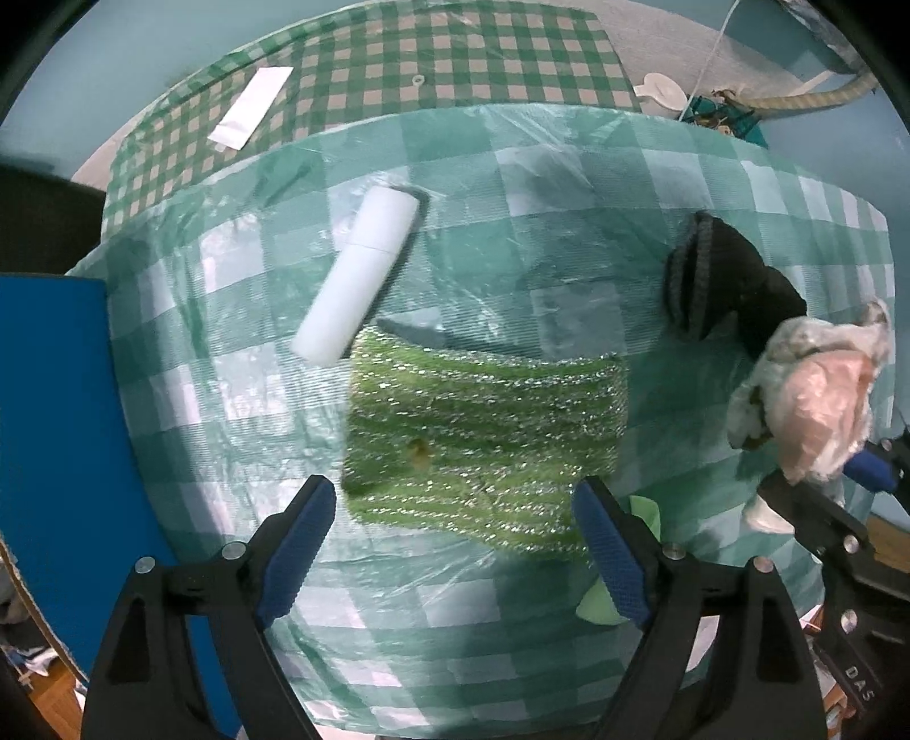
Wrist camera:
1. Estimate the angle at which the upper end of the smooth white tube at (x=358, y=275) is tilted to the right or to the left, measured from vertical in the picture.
27 degrees right
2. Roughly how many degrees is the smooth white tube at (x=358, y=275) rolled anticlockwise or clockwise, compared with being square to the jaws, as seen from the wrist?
26 degrees clockwise
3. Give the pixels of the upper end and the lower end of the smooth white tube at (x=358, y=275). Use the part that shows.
(x=406, y=187) and (x=316, y=366)
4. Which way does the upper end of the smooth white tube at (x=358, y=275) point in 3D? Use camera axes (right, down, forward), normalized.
x=0.45, y=-0.89, z=-0.08
